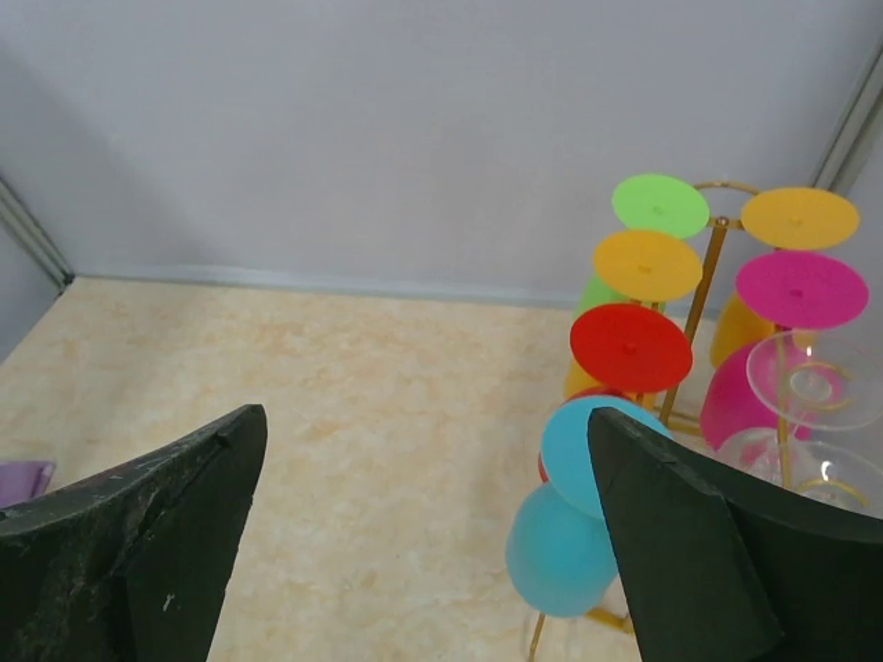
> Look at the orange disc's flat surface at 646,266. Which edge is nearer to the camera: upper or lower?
lower
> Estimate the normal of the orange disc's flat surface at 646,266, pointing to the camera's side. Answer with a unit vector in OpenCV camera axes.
(-0.05, -0.63, -0.78)
